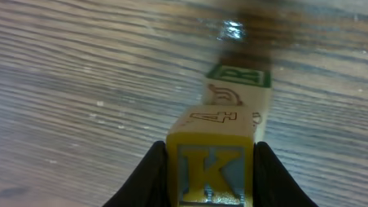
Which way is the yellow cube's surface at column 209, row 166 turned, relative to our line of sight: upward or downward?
Down.

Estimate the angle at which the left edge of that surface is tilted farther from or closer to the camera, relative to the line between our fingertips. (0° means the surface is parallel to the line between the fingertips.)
3 degrees farther.

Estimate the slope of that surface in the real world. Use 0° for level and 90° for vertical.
14 degrees.

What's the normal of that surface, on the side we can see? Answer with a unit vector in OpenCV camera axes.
[-0.18, 0.15, -0.97]

